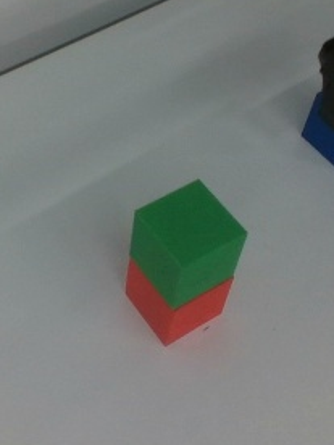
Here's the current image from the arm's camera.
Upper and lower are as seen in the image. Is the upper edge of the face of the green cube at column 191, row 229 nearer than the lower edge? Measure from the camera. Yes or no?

No.

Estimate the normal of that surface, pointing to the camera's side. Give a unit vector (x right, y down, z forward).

(0.09, -0.53, -0.84)

